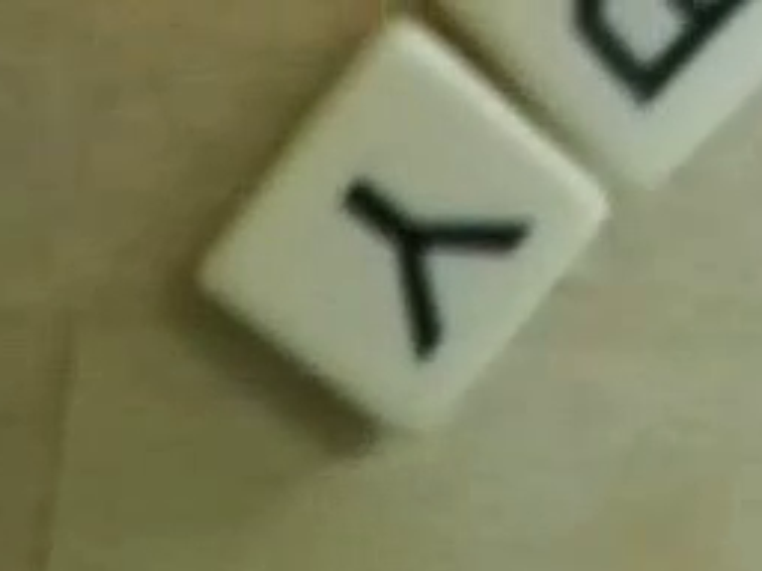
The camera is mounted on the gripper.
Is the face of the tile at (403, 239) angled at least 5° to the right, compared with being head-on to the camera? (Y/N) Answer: Y
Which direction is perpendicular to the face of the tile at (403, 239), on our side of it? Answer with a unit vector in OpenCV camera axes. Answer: x=0.28, y=0.18, z=-0.94
